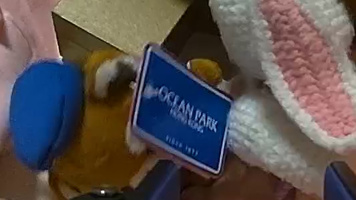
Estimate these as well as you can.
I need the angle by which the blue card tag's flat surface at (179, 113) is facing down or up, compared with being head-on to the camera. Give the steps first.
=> Normal (right, down, forward): [0.72, -0.07, -0.69]
Result: 4° up
